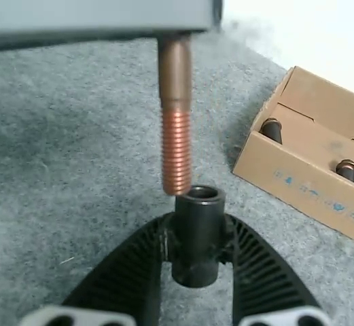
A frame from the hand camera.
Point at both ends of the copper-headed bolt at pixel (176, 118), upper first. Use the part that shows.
(174, 35) and (177, 195)
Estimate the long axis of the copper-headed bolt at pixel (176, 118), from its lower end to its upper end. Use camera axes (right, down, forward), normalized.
[-0.02, -0.96, -0.29]
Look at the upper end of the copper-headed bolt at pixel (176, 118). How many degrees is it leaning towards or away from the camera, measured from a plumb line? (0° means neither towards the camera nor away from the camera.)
29° away
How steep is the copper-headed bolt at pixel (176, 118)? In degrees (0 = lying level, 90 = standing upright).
58°
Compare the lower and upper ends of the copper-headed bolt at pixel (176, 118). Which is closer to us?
Upper
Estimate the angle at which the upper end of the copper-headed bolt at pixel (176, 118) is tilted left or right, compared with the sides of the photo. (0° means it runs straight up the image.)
1° left
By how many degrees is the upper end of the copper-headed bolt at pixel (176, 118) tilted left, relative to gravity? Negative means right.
16
